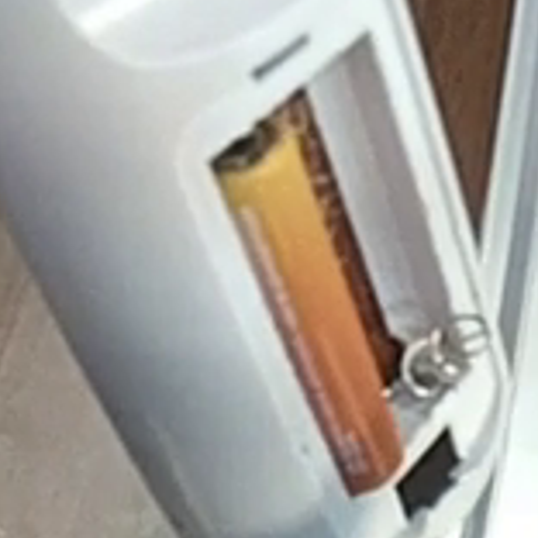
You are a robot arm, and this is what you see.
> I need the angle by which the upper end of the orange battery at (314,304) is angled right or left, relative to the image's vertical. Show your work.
Ends: upper (249,122); lower (383,485)
Result: left by 20°
